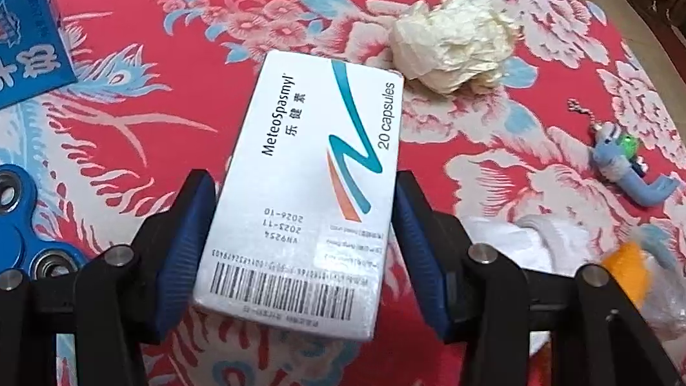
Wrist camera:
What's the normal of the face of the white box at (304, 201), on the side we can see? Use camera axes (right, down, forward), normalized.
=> [0.14, -0.33, -0.93]
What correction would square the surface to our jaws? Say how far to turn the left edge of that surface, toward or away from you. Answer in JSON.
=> {"turn": "away", "degrees": 2}
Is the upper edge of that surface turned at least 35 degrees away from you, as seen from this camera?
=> No
